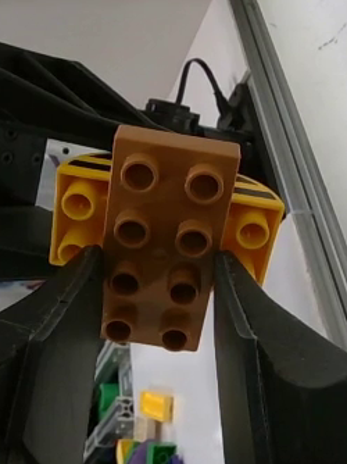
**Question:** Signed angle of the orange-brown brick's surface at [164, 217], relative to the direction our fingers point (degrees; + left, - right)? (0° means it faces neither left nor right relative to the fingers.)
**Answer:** 2

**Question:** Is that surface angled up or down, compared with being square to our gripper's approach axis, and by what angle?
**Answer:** Up by 30 degrees

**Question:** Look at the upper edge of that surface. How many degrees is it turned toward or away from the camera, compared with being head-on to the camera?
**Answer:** Toward by 23 degrees

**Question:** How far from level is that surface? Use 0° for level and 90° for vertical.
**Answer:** 73 degrees

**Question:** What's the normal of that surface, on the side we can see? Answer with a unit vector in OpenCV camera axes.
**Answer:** x=-0.05, y=0.42, z=-0.91

